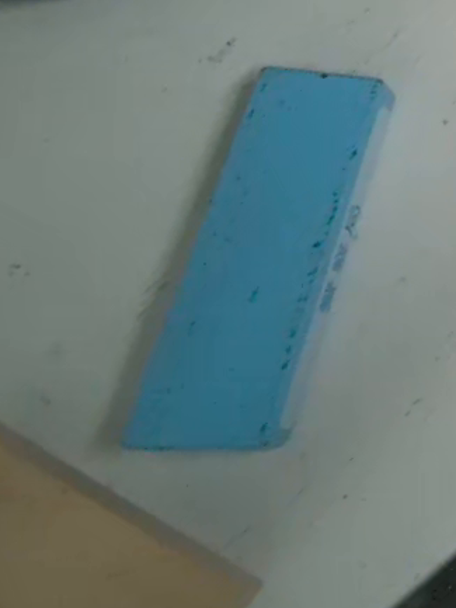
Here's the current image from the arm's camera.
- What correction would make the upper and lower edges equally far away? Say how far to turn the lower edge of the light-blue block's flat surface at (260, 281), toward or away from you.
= Turn it away from me by 10 degrees
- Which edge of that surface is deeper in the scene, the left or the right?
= The left edge
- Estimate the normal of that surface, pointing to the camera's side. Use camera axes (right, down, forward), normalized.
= x=-0.35, y=-0.15, z=-0.93
